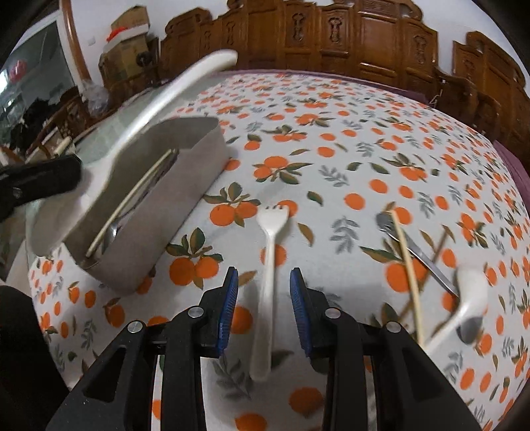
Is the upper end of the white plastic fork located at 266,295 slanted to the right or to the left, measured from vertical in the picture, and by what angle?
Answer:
4° right.
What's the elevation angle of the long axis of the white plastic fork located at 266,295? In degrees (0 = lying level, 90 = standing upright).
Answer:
2°.
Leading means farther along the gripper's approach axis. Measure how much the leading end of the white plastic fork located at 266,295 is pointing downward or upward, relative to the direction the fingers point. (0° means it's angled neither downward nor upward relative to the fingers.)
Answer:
41° up.
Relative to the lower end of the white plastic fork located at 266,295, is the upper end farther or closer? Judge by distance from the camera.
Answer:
Farther.
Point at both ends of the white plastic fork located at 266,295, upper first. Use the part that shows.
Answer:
272,206 and 259,382
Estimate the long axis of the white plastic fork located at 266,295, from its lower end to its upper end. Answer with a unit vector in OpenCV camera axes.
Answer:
[0.07, -0.81, 0.59]
